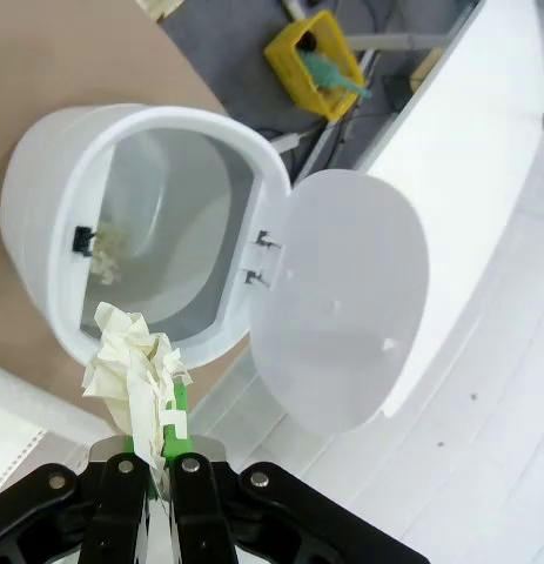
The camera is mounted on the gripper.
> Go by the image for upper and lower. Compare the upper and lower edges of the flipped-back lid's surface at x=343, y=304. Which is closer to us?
The lower edge
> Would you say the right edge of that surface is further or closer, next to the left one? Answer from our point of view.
Closer
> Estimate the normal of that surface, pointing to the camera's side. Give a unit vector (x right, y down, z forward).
(-0.83, -0.15, -0.53)
